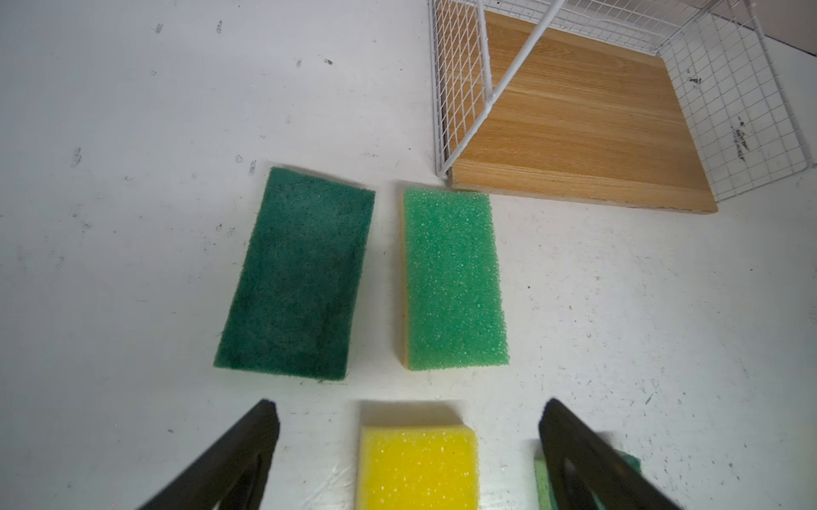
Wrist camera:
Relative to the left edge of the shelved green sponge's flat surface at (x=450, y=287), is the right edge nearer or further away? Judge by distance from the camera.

further away

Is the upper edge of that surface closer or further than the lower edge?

further

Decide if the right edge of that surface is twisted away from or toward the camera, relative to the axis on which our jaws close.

away

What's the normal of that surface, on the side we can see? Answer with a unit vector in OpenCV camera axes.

[0.25, -0.25, -0.94]

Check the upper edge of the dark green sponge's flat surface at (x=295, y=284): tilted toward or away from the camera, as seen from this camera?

away

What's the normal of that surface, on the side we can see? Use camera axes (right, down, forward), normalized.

[0.27, -0.26, -0.93]

